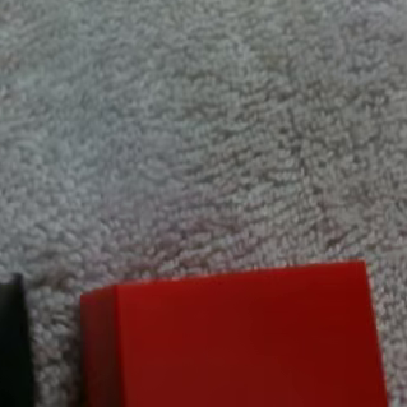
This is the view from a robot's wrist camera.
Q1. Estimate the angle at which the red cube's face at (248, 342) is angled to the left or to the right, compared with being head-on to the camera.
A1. to the right by 19°

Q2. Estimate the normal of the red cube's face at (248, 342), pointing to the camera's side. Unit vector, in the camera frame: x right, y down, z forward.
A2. (0.27, -0.23, -0.94)

